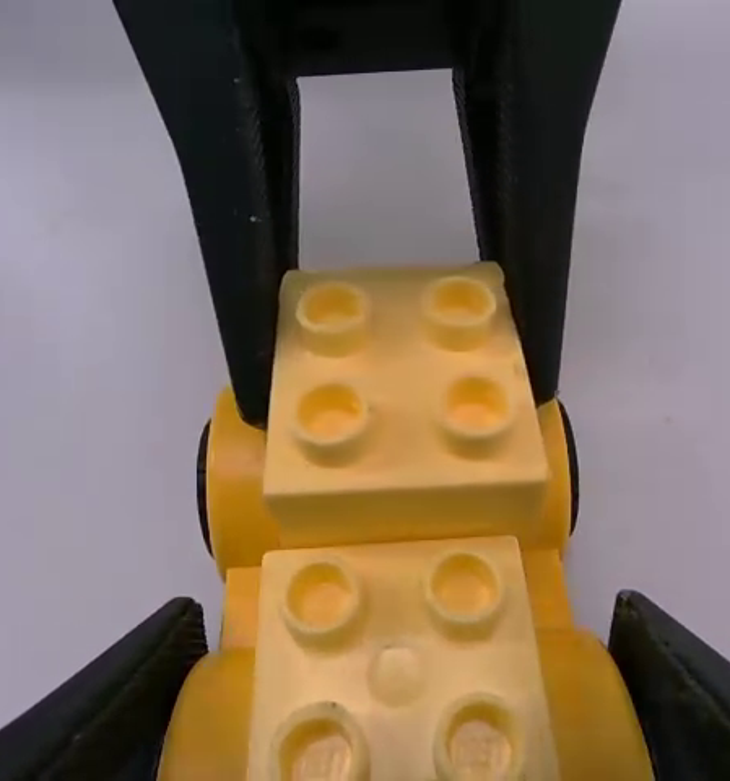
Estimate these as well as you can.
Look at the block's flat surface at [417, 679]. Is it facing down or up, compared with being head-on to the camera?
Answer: up
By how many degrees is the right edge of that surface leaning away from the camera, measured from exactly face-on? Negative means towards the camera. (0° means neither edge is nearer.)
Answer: -2
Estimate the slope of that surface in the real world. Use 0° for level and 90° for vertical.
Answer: 2 degrees
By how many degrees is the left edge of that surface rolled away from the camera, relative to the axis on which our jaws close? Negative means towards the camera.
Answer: 2
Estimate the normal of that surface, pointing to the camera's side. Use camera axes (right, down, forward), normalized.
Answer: x=-0.10, y=-0.63, z=-0.77
